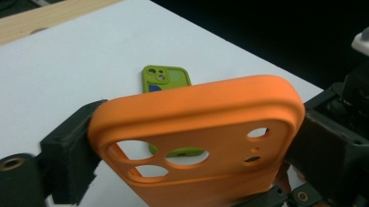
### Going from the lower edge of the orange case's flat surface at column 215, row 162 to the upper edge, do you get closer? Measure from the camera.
yes

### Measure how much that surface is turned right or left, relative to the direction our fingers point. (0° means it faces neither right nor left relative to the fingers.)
2 deg right

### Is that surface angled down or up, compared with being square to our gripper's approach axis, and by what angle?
27 deg down

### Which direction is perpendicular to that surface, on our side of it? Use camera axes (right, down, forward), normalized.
(0.06, 0.73, -0.69)

